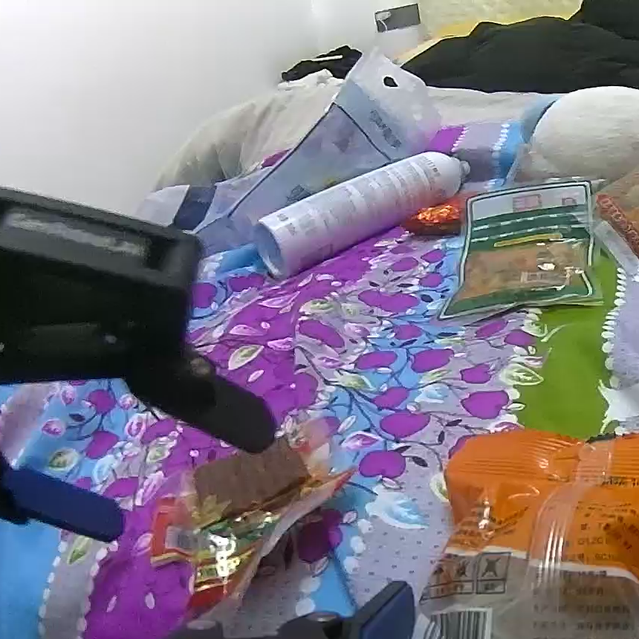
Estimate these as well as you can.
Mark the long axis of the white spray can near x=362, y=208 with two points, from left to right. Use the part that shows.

x=261, y=259 and x=467, y=164

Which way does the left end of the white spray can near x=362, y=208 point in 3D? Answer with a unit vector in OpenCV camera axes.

x=-0.80, y=0.48, z=-0.36

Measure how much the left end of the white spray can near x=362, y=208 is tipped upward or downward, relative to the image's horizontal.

Downward by 25°.

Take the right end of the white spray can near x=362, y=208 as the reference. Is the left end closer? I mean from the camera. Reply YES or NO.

YES

